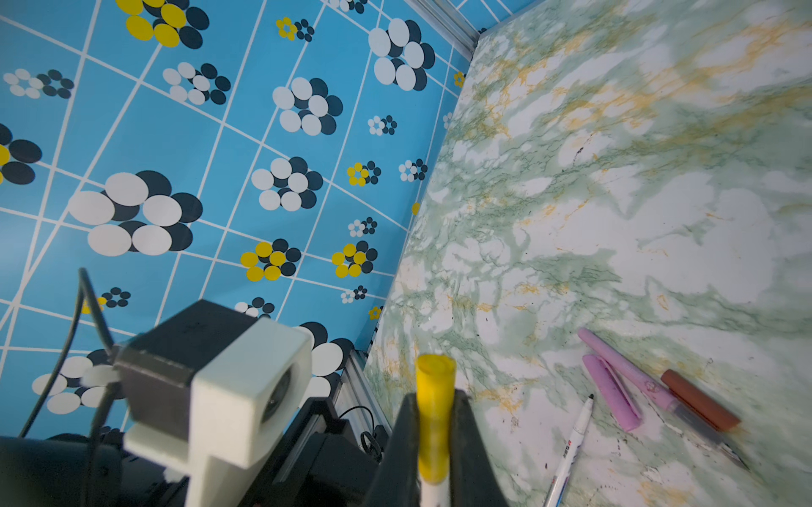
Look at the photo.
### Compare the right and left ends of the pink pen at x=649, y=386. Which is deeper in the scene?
left

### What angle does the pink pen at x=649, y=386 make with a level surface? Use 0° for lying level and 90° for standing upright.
1 deg

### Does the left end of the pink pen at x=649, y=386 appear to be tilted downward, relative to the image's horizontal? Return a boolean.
false

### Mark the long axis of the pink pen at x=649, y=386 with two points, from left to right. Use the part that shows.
x=578, y=330 and x=750, y=467

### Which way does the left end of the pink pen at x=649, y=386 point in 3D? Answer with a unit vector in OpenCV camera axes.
(-0.35, -0.44, 0.83)

